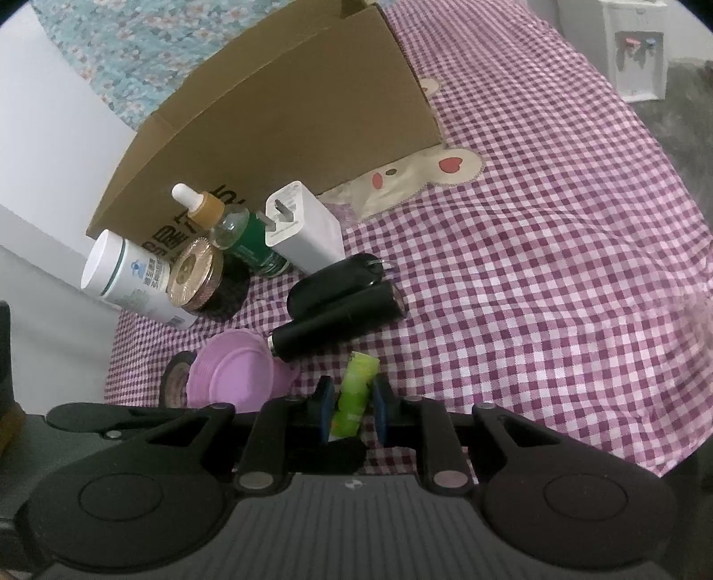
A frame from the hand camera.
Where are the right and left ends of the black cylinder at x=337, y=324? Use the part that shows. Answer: x=401, y=295 and x=272, y=352
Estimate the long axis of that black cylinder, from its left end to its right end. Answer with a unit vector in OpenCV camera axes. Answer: x=0.87, y=-0.41, z=-0.26
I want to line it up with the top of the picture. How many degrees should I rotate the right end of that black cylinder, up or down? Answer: Turn it 24° down.
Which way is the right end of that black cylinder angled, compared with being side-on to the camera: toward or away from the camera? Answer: Toward the camera.
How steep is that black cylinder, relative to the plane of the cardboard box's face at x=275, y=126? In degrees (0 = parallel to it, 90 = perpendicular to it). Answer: 9°.
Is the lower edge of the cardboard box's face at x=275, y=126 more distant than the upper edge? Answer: Yes.
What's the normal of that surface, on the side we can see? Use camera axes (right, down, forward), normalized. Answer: x=0.10, y=0.88, z=-0.46
